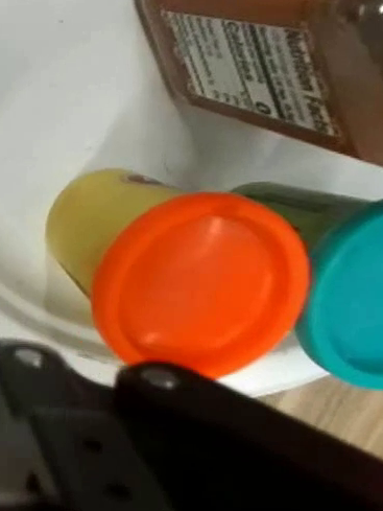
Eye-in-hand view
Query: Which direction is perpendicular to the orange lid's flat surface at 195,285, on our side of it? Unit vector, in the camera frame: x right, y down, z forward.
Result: x=0.43, y=0.38, z=-0.82
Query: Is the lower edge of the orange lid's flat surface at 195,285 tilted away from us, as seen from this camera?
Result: Yes
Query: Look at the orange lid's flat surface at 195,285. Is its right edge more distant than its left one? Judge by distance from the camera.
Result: Yes
